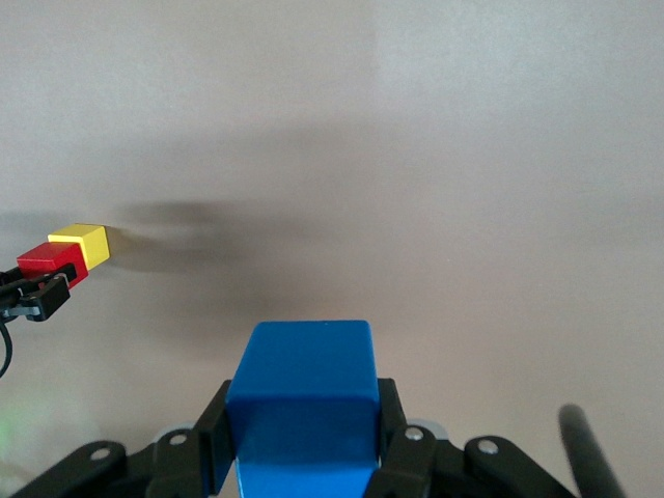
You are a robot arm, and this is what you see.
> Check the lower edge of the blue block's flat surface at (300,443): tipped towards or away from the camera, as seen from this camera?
Away.
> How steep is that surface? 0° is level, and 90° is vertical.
5 degrees.
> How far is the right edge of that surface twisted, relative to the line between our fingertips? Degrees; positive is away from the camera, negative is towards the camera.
-3
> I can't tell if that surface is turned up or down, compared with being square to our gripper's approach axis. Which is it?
Down.
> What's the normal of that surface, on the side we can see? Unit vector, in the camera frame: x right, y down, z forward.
[-0.05, 0.30, -0.95]
